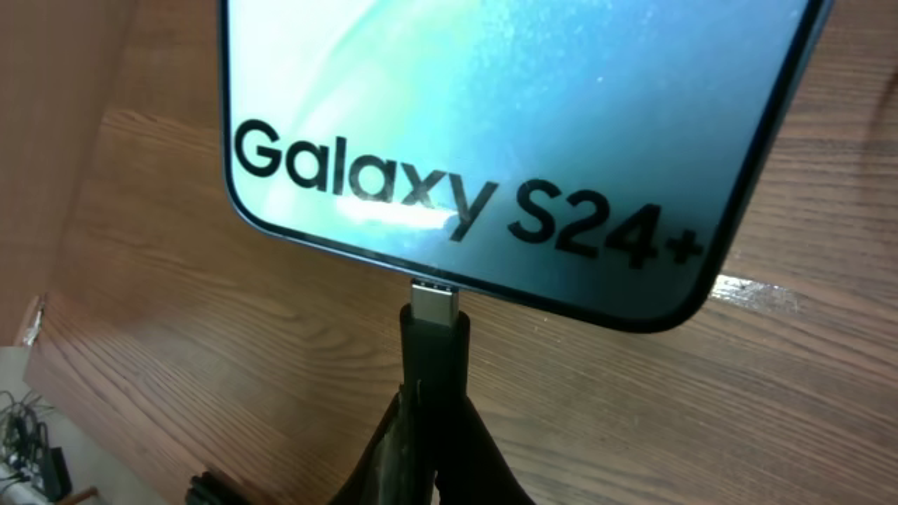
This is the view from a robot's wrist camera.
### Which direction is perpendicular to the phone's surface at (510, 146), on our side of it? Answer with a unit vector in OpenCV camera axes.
(-0.24, 0.29, -0.93)

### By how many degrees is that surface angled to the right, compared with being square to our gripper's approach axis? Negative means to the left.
-14

